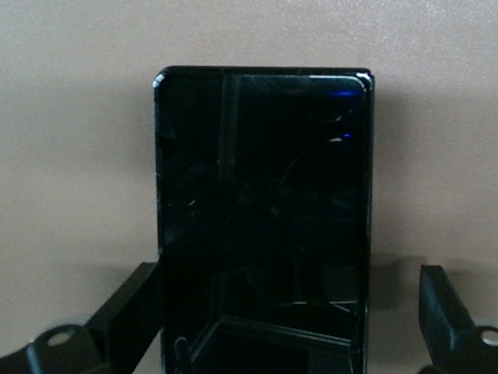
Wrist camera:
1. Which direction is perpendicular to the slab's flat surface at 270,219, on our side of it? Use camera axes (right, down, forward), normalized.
(-0.23, 0.28, -0.93)
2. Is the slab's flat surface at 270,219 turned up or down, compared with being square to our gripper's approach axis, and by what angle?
1° down
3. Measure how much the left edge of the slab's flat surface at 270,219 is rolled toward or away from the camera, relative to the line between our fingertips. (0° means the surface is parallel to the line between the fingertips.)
4° away from the camera
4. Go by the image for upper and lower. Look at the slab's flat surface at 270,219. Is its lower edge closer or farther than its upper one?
farther
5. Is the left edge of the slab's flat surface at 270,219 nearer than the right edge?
no
